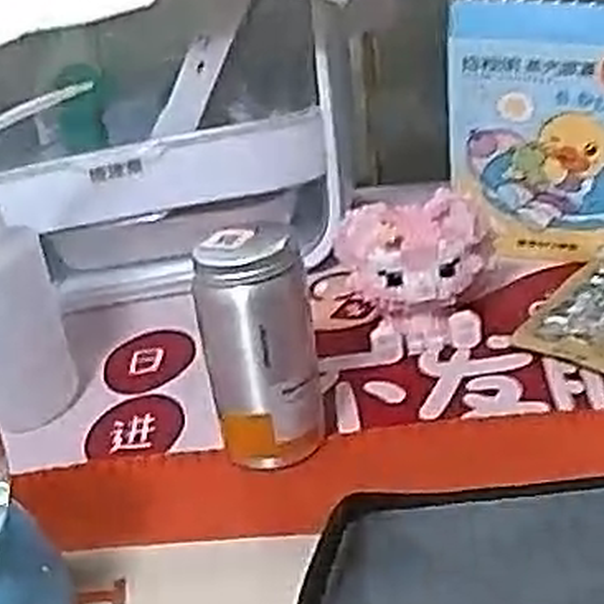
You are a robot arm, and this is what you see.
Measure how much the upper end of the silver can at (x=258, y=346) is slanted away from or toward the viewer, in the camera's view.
Toward by 26 deg.
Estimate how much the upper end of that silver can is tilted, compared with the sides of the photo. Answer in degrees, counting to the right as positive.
-9
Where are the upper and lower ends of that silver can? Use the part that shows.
(x=239, y=226) and (x=279, y=467)
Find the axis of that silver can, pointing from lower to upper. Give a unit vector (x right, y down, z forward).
(-0.14, -0.91, -0.40)
